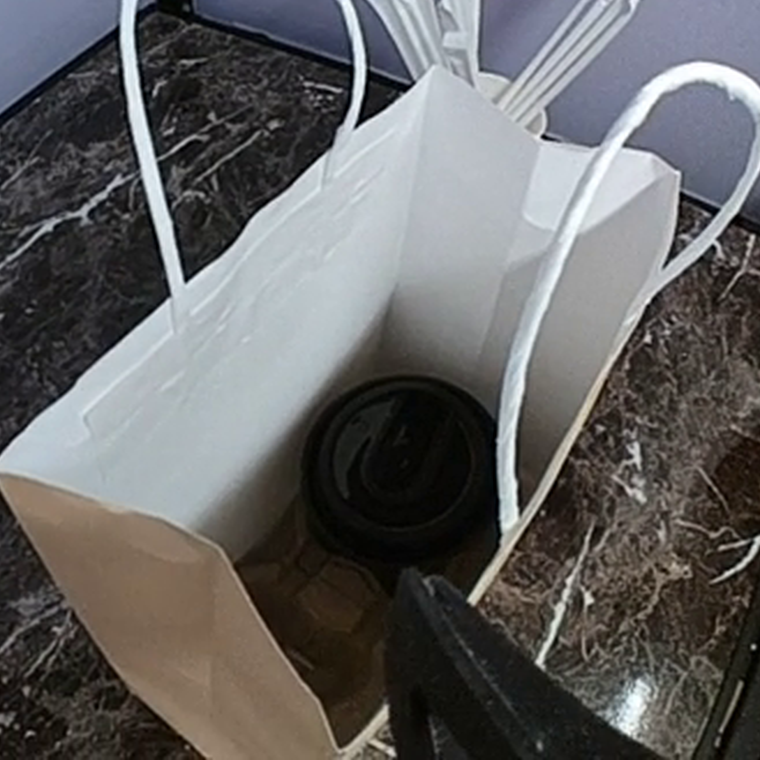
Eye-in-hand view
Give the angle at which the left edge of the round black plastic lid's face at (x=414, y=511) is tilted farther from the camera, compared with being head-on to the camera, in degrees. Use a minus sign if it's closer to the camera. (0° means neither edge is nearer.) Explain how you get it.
Normal (right, down, forward): [-0.09, -0.36, -0.93]
Result: 2
